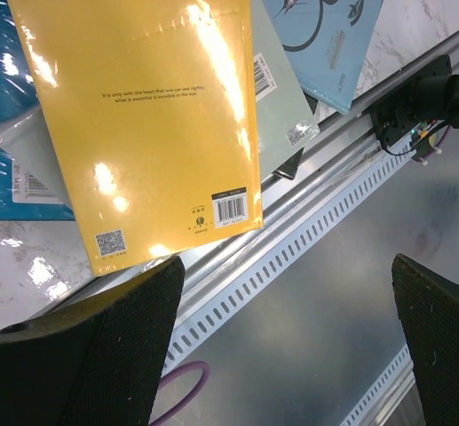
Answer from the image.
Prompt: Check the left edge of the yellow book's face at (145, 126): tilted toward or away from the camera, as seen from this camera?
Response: Toward

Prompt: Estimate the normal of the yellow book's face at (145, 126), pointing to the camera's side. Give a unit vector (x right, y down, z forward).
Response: (0.38, 0.34, -0.86)

